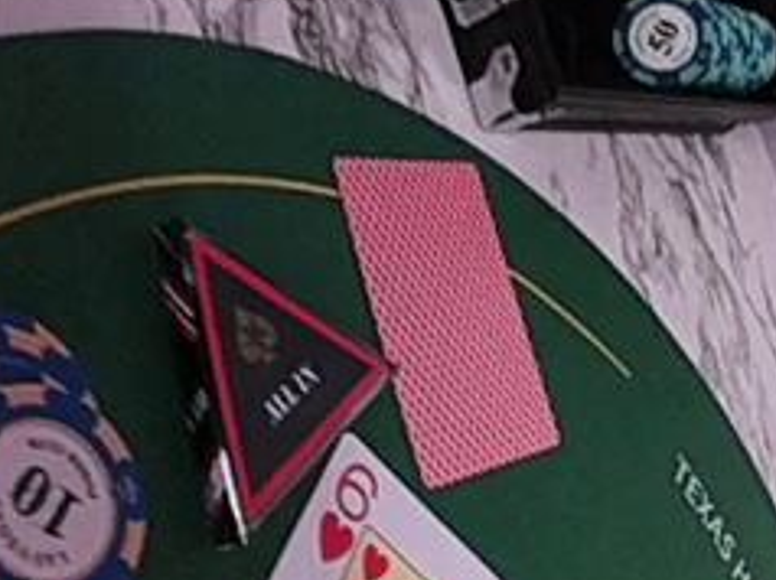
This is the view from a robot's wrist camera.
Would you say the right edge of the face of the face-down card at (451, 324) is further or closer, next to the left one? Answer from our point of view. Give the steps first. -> Normal (right, down, forward): [0.72, -0.29, -0.63]
Result: further
